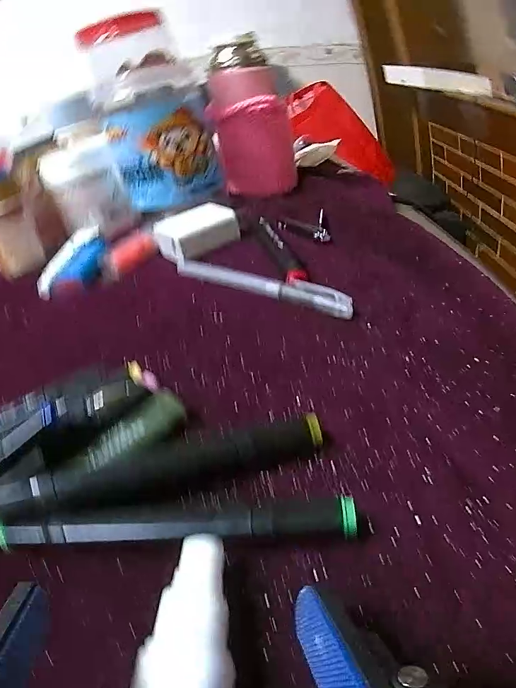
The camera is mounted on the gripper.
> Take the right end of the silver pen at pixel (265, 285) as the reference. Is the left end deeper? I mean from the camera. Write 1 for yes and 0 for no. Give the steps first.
Ends: left (175, 268); right (354, 308)
Axis, right to left (right, down, forward): [-0.78, -0.25, 0.57]
Result: 1
